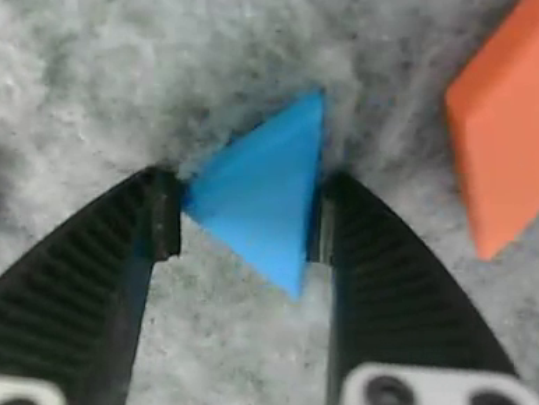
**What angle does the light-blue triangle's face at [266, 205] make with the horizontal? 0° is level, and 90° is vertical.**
16°

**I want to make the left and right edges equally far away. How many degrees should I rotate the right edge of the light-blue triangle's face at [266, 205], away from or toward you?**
turn it 17° away from me

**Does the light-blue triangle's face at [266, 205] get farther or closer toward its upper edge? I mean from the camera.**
closer

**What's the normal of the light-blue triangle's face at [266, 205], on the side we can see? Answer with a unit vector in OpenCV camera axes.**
x=-0.24, y=0.54, z=-0.81

